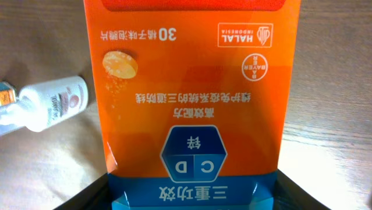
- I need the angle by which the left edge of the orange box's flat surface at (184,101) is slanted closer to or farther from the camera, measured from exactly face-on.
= 0°.
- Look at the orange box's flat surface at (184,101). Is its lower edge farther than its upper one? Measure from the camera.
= Yes.
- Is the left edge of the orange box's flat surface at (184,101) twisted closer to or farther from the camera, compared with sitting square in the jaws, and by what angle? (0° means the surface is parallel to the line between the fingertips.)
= Closer to the camera by 1°.
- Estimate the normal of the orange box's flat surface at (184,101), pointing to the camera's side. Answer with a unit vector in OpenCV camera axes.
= [0.01, 0.18, -0.98]
